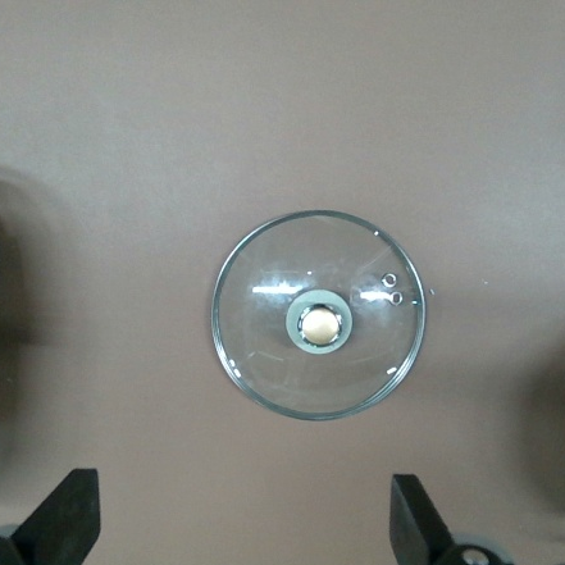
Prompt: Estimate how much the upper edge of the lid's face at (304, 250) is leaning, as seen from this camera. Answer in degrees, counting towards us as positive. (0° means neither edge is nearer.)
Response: 2

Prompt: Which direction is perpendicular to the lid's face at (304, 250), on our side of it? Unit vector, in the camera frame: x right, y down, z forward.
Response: [-0.02, 0.10, -1.00]

